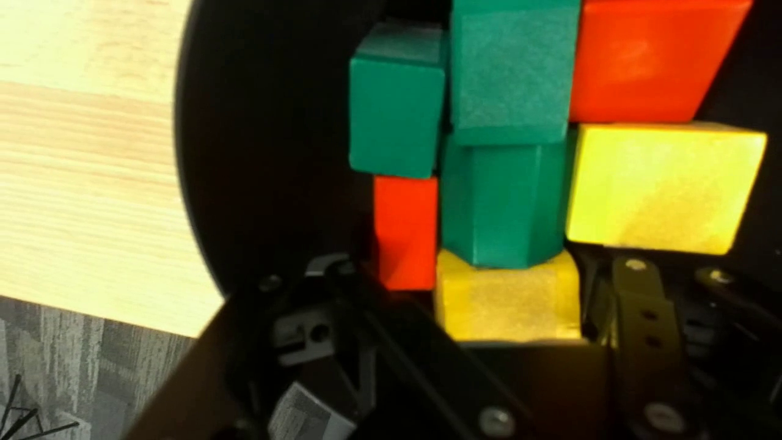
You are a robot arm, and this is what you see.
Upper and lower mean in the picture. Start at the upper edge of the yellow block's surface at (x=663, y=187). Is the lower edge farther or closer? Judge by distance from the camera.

farther

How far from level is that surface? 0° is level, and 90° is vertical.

4°

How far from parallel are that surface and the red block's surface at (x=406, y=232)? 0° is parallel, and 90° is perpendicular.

8°

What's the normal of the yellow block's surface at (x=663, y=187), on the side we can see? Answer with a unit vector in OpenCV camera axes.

(-0.20, 0.37, -0.91)

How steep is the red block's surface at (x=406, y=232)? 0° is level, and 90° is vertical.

11°

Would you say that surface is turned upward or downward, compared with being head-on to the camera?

downward

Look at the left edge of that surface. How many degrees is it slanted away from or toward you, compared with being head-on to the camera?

away from me by 2°

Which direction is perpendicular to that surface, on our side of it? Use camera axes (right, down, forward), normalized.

(-0.06, 0.37, -0.93)

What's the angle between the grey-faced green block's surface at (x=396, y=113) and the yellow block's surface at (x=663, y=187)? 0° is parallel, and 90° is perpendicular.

11°

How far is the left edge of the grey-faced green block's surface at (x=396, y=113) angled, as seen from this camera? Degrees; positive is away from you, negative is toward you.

8

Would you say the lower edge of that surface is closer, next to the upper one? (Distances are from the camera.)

no

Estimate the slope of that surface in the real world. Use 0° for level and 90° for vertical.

10°

